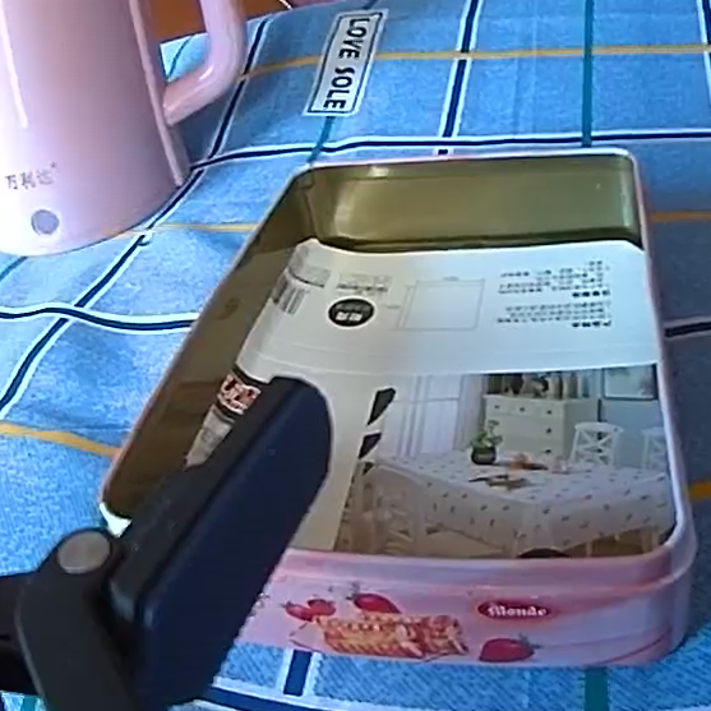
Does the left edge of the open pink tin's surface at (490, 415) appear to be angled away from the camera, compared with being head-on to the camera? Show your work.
Normal (right, down, forward): [-0.22, -0.76, -0.62]
Result: Yes
